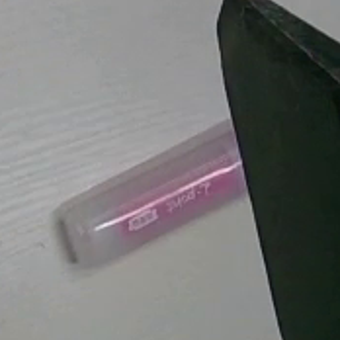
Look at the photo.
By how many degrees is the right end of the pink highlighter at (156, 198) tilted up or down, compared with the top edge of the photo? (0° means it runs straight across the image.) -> up by 26 degrees
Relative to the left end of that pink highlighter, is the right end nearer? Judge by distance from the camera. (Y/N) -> N
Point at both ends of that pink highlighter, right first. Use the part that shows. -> (247, 153) and (65, 243)
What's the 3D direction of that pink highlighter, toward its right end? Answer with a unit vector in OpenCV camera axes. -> (0.84, -0.41, 0.35)
